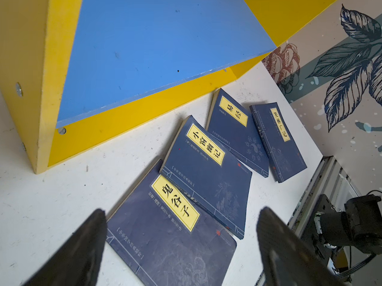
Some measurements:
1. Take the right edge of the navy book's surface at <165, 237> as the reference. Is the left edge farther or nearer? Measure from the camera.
nearer
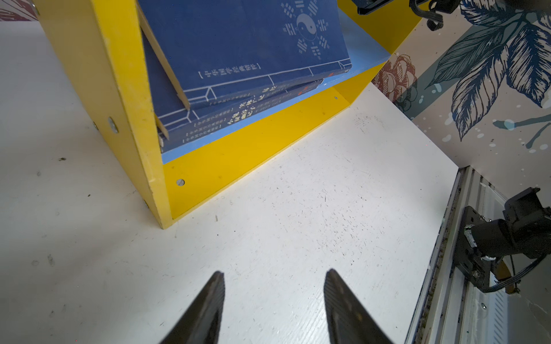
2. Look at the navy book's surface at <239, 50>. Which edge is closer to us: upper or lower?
lower
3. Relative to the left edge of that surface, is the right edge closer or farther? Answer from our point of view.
farther
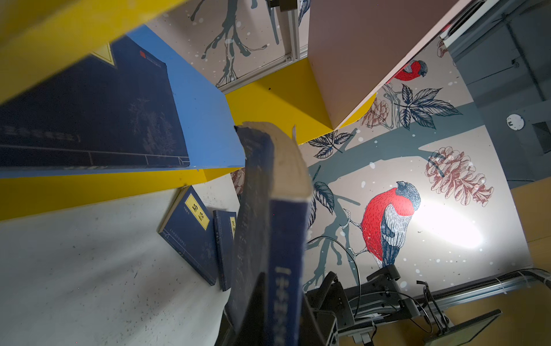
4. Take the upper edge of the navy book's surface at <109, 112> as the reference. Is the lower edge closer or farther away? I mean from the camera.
closer
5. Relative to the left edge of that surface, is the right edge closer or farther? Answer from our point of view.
farther
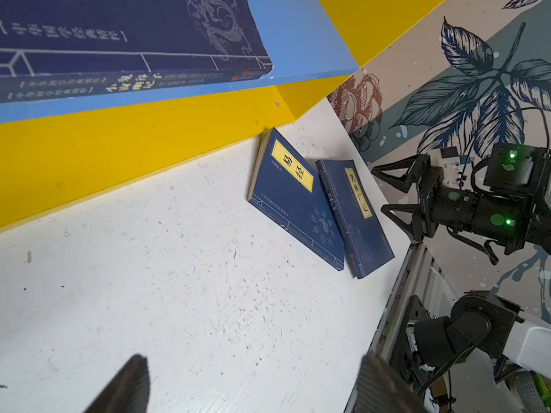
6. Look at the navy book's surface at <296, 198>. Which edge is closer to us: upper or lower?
lower
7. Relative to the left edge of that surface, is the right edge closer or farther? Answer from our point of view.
farther
